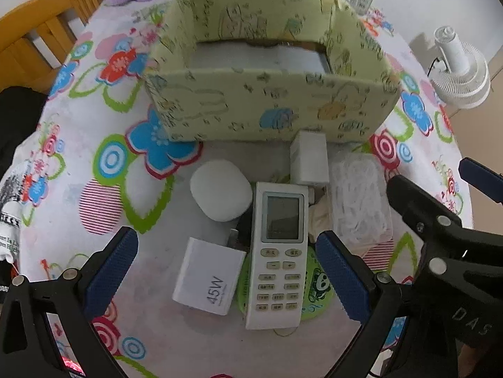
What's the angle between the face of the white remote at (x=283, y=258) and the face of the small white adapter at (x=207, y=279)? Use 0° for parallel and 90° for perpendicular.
3 deg
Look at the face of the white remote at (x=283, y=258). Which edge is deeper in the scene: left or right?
the right edge
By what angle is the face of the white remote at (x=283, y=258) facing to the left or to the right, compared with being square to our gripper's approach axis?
to the right by 2 deg
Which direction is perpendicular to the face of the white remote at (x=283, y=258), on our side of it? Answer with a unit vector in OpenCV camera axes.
[0.16, -0.23, -0.96]
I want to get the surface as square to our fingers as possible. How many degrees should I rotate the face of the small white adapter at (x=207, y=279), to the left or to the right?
turn it to the right by 1 deg
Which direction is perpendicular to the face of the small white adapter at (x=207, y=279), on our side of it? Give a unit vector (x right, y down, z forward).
[0.11, -0.25, -0.96]
